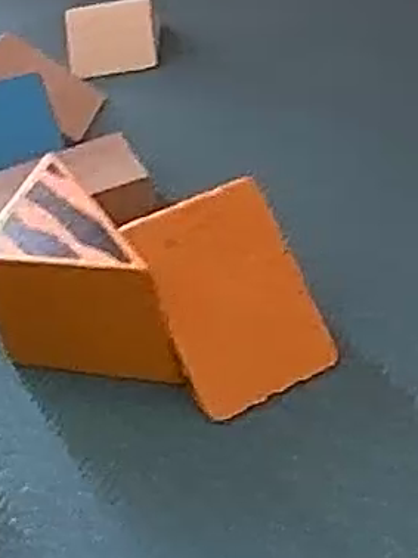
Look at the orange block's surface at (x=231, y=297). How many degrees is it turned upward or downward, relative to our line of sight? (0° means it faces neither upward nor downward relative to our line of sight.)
11° up
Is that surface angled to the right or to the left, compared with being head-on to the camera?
right
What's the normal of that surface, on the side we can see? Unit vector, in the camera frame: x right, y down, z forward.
[0.22, -0.20, -0.95]
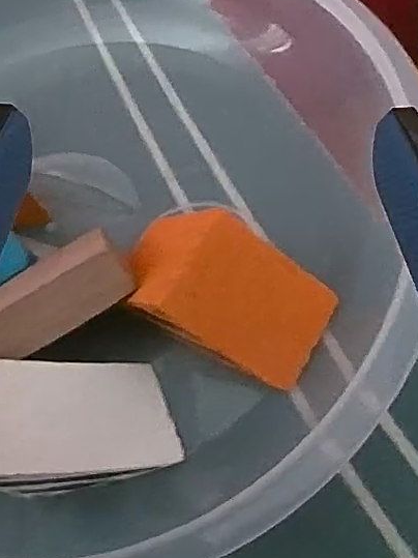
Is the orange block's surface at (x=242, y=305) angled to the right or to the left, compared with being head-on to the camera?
right
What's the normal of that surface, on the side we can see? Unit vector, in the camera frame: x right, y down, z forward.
[0.44, 0.03, -0.90]
